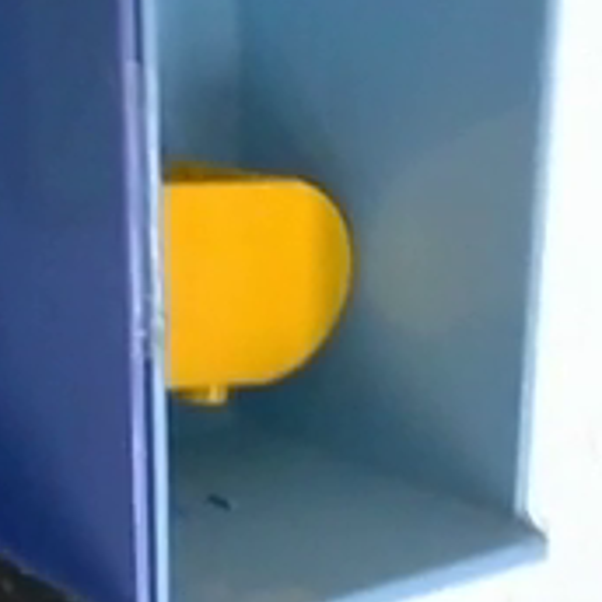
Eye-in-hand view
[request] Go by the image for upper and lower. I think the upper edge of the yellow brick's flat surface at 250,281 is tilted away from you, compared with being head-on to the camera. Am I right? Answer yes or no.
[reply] No
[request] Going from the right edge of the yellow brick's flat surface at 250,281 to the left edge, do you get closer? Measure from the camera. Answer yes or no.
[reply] Yes
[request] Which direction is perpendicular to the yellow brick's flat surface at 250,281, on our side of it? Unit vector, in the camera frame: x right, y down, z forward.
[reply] (0.63, 0.18, -0.75)
